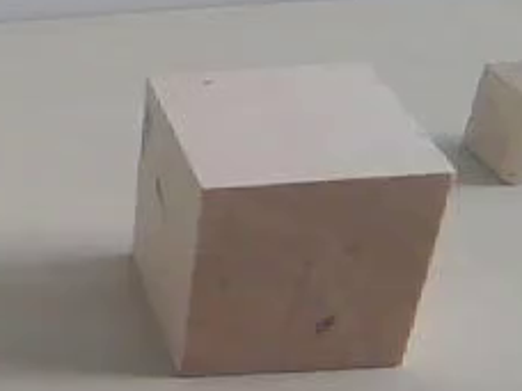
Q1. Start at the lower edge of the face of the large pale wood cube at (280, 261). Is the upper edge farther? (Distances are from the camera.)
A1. No

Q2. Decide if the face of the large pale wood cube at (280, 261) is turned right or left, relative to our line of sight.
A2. Right

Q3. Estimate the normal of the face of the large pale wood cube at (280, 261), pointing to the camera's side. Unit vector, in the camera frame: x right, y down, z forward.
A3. x=0.29, y=0.54, z=-0.79

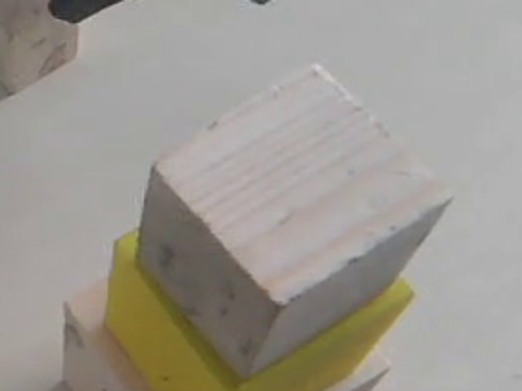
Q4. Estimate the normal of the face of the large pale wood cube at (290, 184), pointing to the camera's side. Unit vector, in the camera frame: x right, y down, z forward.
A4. x=0.16, y=-0.54, z=-0.83

